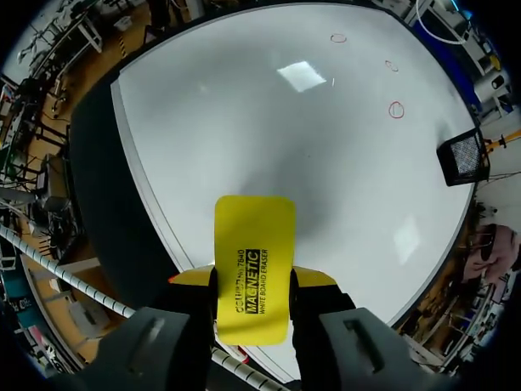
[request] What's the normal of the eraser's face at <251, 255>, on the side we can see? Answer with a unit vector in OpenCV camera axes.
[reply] (0.07, -0.17, -0.98)
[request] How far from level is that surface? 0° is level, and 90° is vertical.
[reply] 5 deg.
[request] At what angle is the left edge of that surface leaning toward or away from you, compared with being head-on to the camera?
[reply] Toward by 1 deg.
